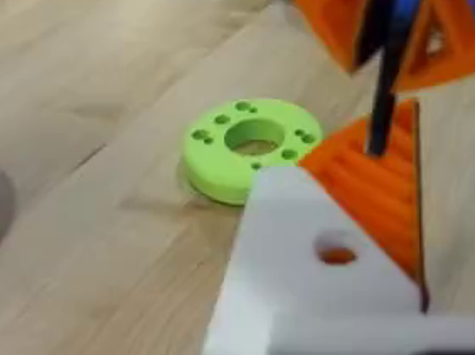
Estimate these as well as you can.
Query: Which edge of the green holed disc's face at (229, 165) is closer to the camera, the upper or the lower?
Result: Lower
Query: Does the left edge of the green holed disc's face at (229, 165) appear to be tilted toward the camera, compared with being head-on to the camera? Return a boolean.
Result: False
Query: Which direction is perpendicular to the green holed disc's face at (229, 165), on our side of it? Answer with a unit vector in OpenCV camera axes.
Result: [-0.10, -0.72, -0.68]
